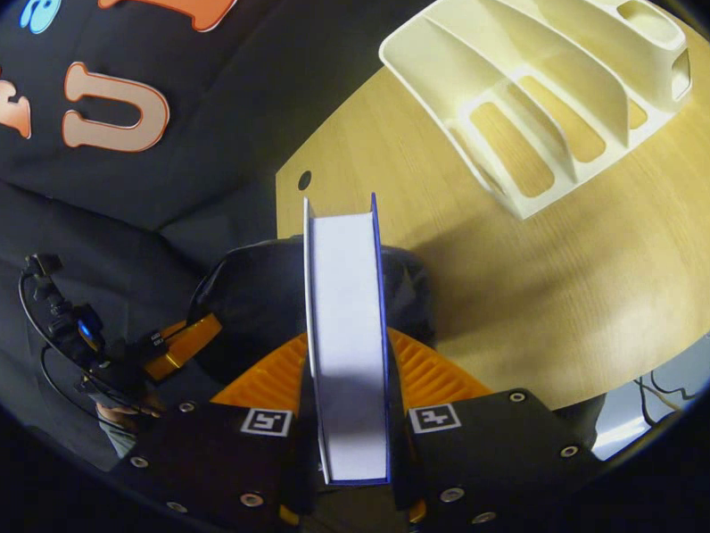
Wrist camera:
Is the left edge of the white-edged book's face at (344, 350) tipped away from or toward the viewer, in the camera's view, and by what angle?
4 degrees away from the viewer.

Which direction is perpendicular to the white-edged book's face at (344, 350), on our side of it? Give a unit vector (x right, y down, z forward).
x=-0.04, y=-0.20, z=-0.98

